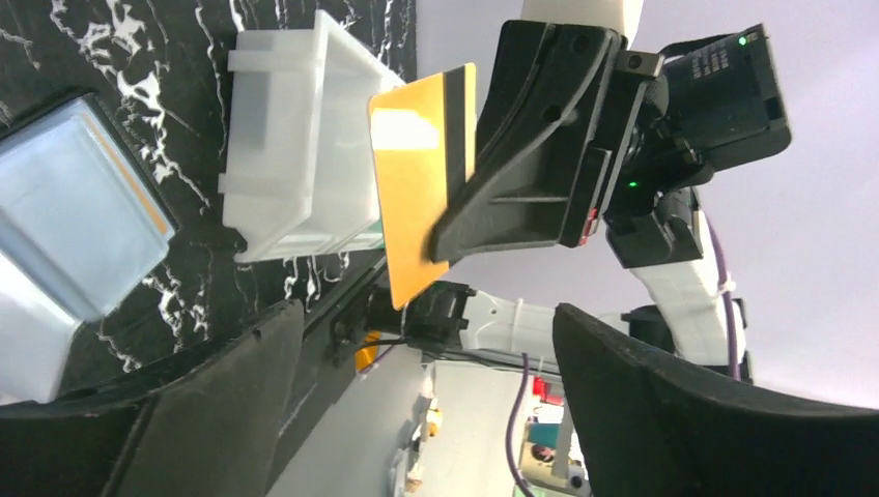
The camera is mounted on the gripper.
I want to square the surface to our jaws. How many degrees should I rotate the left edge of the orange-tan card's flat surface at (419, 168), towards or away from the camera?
turn it away from the camera by 47 degrees
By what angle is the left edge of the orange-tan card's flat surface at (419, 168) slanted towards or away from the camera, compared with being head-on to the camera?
towards by 47 degrees
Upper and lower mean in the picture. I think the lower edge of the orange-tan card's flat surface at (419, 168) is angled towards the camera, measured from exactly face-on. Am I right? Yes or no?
no
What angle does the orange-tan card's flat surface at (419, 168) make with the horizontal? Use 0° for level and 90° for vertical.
25 degrees
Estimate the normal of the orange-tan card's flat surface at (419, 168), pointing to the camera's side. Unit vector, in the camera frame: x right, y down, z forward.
x=0.74, y=0.34, z=-0.58
